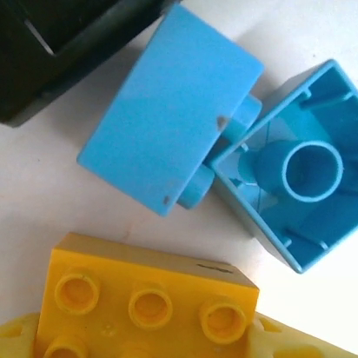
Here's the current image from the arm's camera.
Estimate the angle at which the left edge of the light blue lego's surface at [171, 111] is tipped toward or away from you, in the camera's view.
7° toward me.
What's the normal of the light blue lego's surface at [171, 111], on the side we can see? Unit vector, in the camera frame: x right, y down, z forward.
x=0.15, y=0.10, z=-0.98
